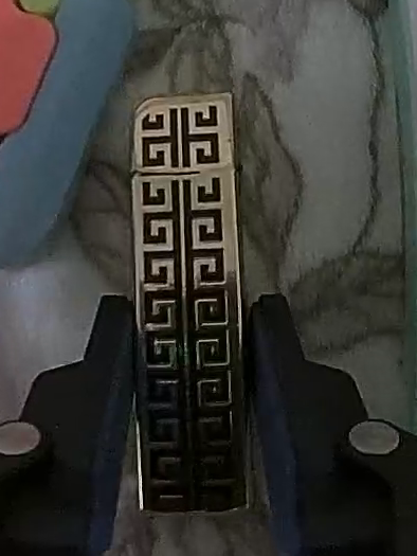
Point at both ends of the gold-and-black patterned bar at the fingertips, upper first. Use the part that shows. (183, 94) and (193, 514)
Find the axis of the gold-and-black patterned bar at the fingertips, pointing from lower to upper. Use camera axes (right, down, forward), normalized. [-0.03, -0.99, 0.12]
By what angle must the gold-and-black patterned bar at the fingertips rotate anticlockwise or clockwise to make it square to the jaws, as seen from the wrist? turn it 2 degrees clockwise
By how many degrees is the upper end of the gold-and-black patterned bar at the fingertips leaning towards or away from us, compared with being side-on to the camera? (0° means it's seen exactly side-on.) 5 degrees away
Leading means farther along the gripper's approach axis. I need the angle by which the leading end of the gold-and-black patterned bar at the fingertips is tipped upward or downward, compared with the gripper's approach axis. 57 degrees up
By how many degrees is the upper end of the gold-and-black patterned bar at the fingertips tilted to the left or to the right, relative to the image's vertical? 1 degree left
